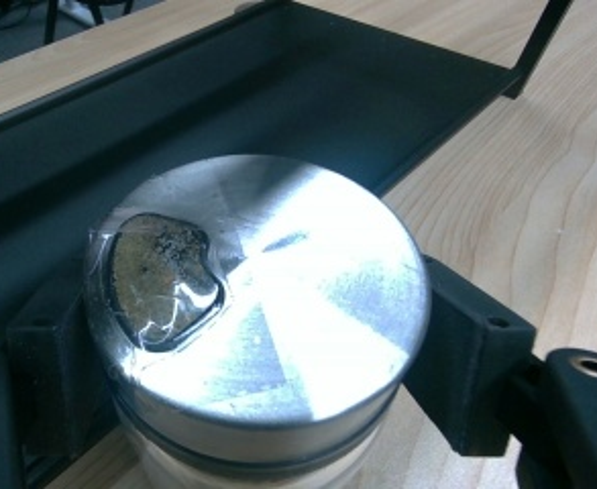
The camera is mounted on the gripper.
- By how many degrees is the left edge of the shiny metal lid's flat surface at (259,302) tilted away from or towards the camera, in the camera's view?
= Towards by 4 degrees
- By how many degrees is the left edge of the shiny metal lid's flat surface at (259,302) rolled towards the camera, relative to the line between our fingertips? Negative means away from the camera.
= -2
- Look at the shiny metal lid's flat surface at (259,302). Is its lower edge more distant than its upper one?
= Nope
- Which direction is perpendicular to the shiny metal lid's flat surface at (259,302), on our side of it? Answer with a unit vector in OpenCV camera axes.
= (0.12, -0.60, -0.79)
